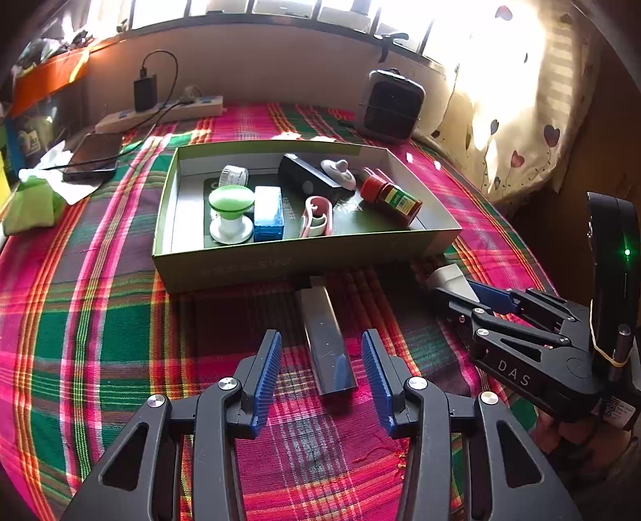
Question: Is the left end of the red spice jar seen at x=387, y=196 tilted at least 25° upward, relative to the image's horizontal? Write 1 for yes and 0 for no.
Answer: 1

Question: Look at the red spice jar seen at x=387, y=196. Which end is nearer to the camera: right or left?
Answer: The right end

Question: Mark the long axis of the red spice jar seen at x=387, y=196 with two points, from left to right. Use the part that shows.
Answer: x=357, y=178 and x=415, y=216

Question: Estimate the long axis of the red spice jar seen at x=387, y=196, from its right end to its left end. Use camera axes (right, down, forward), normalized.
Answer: [-0.73, -0.60, 0.32]

